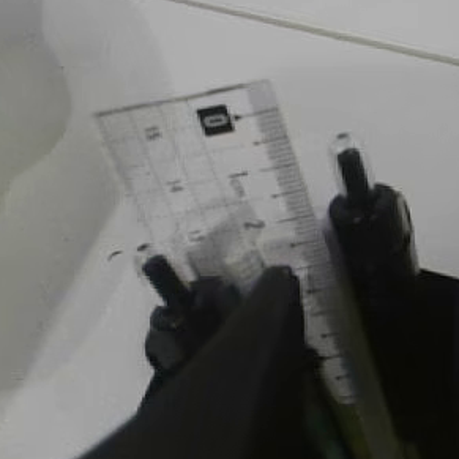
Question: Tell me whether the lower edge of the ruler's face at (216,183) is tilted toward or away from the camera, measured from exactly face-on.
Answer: away

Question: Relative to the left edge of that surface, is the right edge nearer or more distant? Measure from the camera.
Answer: nearer

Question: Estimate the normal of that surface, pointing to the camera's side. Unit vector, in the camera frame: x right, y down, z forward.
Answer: (-0.18, 0.55, -0.82)

